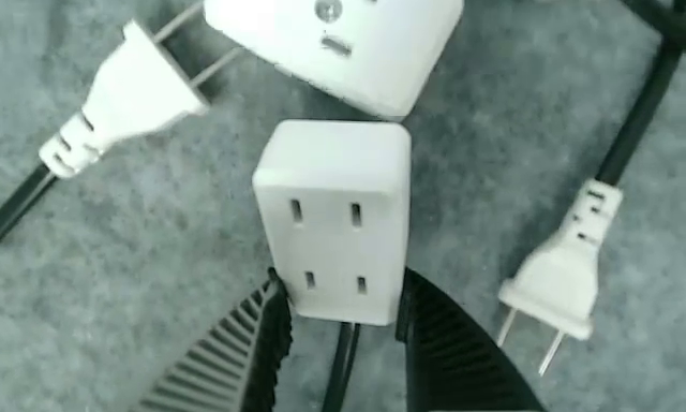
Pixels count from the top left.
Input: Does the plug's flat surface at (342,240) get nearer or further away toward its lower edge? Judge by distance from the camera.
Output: Further away
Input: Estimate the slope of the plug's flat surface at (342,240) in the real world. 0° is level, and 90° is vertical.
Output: 30 degrees
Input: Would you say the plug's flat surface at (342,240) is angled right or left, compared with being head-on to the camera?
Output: Left
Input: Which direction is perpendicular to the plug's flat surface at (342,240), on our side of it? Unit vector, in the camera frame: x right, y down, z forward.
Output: (-0.16, 0.64, -0.75)
